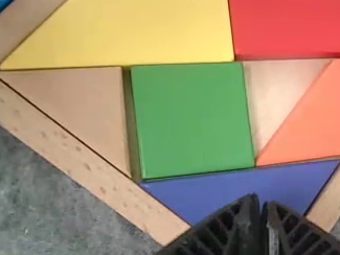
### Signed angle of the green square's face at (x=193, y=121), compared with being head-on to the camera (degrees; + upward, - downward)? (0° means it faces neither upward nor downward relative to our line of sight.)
9

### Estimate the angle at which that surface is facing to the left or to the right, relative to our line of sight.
to the right by 7°

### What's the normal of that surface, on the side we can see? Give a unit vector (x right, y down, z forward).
[0.08, -0.15, -0.99]

